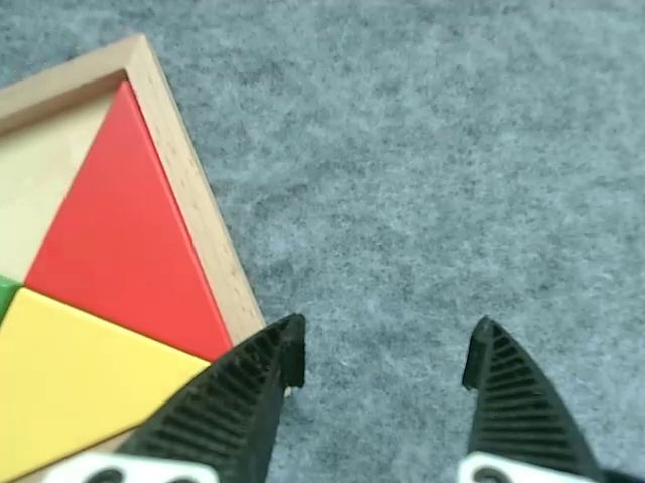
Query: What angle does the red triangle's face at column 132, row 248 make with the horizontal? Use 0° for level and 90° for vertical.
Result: 1 degree
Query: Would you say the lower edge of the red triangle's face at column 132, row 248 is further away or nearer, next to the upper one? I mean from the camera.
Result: Nearer
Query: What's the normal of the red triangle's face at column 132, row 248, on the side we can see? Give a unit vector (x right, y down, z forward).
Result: [-0.02, -0.16, -0.99]
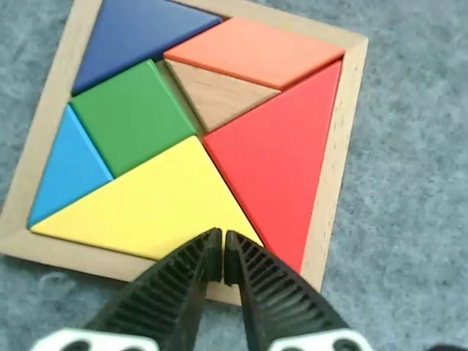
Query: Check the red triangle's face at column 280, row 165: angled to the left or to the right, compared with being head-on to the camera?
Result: Right
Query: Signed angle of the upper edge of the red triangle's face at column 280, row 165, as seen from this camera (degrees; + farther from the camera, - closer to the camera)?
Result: 8
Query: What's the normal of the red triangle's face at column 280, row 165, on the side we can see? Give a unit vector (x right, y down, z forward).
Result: [0.10, -0.11, -0.99]
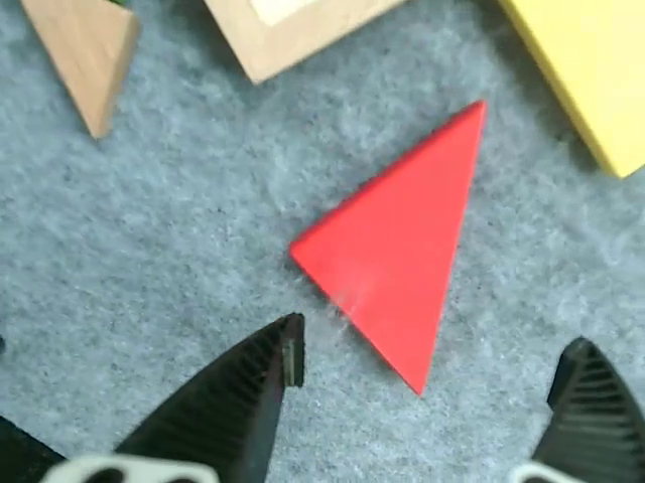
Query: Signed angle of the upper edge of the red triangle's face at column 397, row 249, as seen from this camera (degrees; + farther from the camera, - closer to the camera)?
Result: -24
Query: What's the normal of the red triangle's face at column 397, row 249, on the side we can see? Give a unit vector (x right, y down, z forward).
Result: [-0.02, 0.39, -0.92]
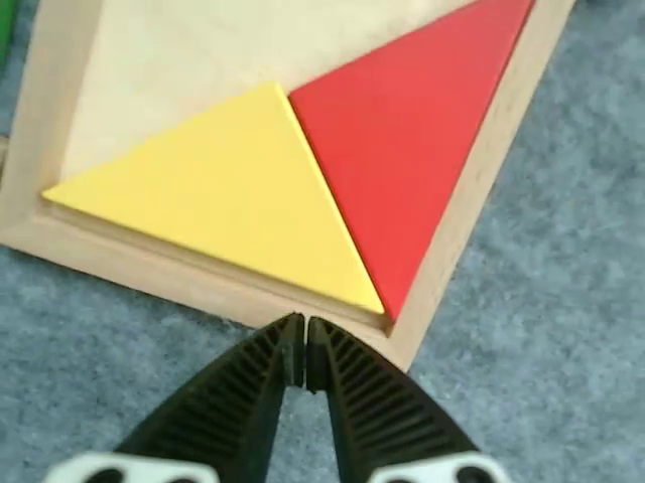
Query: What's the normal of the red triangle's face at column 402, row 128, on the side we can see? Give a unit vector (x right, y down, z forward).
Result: [-0.05, 0.17, -0.98]
